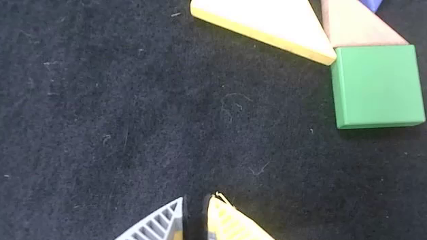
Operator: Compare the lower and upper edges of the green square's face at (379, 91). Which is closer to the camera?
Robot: The lower edge
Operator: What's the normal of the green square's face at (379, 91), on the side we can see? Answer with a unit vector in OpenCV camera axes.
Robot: [0.02, -0.24, -0.97]
